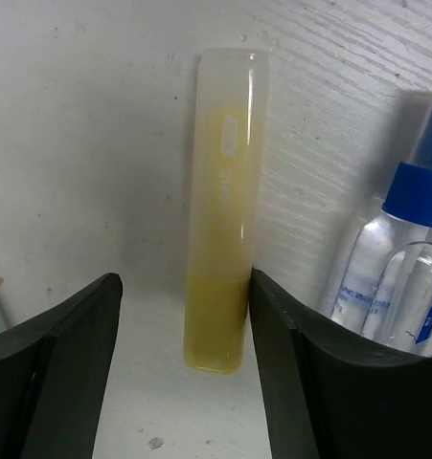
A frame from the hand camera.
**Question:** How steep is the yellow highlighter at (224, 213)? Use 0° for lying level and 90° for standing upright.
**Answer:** 8 degrees

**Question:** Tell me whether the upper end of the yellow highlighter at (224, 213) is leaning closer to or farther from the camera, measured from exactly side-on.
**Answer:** Closer to the camera

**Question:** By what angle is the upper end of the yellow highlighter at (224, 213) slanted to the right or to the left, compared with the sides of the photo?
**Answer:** 5 degrees to the right

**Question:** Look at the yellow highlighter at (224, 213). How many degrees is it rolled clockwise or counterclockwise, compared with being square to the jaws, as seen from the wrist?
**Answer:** 6 degrees clockwise

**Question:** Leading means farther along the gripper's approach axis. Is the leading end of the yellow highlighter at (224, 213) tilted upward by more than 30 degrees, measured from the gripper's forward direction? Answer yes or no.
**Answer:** Yes

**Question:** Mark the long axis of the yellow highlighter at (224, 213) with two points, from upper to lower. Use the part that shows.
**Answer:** (238, 48) and (210, 372)

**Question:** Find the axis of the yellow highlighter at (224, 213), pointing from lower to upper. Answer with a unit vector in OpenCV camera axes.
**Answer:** (0.08, -0.98, -0.17)

